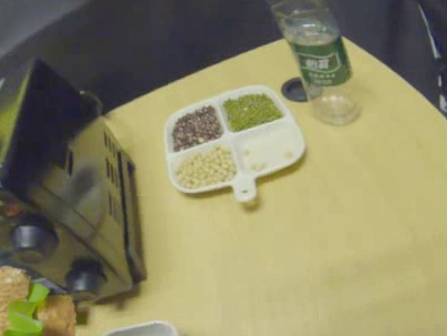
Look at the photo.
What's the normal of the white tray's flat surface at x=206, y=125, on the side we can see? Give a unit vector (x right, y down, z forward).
(-0.27, -0.63, -0.73)

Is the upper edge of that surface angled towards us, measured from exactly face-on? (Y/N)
N

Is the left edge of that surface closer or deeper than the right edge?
Deeper

